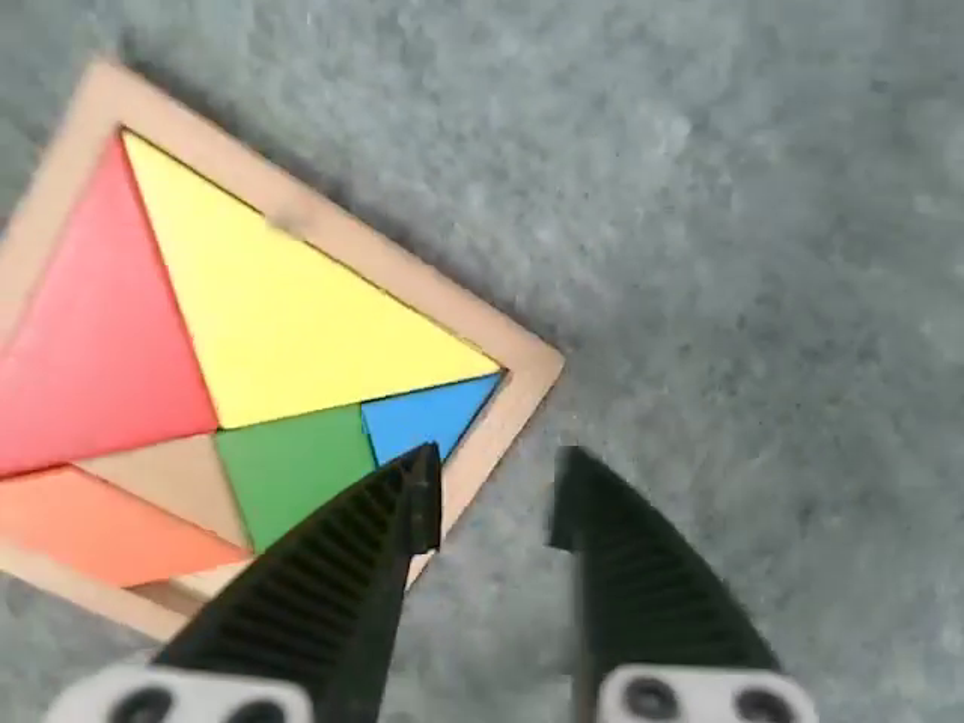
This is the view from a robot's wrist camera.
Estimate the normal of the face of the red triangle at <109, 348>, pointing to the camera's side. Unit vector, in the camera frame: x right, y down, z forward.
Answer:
[0.08, 0.28, -0.96]
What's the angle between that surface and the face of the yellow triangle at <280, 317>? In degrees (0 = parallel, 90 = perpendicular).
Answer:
2°.
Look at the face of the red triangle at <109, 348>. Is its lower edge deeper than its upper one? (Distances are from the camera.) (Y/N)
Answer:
Y
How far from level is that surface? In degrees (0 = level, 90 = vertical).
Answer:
2°.
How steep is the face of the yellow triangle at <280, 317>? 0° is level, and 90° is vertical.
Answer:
1°.
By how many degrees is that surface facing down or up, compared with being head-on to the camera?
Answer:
13° down.
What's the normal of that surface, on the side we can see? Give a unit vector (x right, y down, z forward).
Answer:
[0.11, 0.28, -0.95]
